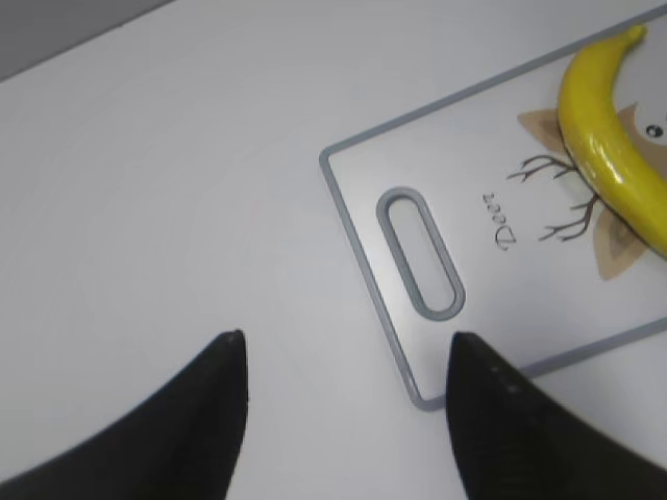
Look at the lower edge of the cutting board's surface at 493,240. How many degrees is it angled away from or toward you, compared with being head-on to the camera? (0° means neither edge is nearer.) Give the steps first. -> Normal (right, down, forward): [-0.16, -0.15, -0.98]
Result: Toward by 10 deg.
